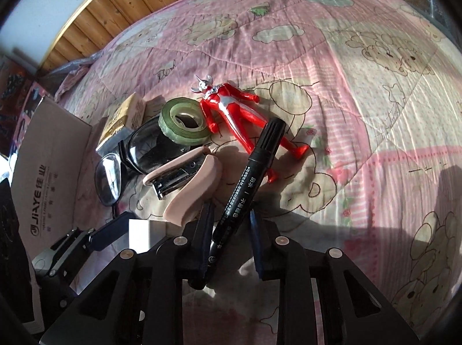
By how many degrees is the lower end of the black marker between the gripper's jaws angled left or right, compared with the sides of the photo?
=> left by 26 degrees
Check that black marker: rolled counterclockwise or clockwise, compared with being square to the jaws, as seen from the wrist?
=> clockwise
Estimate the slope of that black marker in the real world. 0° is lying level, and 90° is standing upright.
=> 6 degrees
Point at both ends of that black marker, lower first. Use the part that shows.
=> (195, 288) and (278, 118)
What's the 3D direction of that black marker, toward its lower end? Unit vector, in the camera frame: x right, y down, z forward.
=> [-0.42, 0.91, -0.01]
